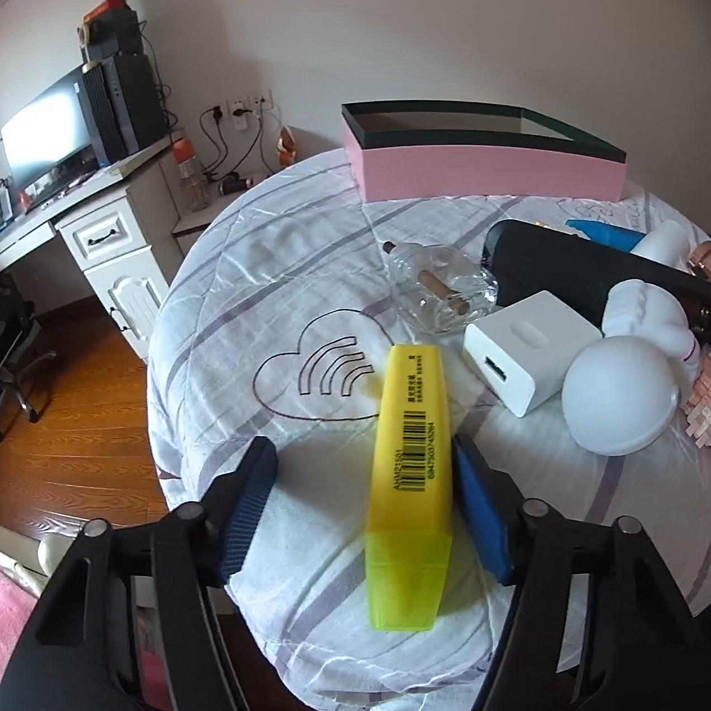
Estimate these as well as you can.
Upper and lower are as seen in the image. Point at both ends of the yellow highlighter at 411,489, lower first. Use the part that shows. 402,631 and 413,344
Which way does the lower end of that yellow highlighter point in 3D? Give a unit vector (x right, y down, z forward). [-0.10, 0.78, -0.62]
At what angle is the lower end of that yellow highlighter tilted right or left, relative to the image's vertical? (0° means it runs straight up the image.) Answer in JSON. {"direction": "left", "degrees": 2}
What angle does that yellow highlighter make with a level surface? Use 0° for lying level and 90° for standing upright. 1°.
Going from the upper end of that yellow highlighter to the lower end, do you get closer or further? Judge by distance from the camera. Closer.
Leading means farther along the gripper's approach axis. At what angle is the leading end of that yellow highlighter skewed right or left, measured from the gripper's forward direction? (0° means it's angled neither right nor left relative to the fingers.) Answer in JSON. {"direction": "right", "degrees": 7}
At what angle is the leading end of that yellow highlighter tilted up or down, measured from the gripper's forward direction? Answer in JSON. {"direction": "up", "degrees": 36}
